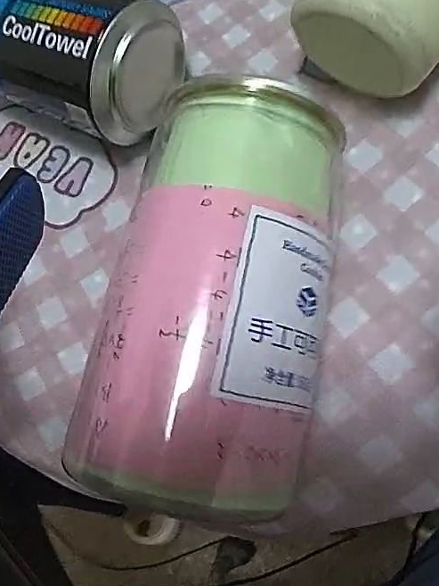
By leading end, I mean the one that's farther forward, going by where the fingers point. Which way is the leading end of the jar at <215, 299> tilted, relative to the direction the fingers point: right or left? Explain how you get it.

Ends: upper <261, 78>; lower <169, 514>
Axis, lower to upper (right, down, forward): (0.20, -0.96, 0.22)
Fingers: (0.06, -0.68, 0.73)
Result: Right.

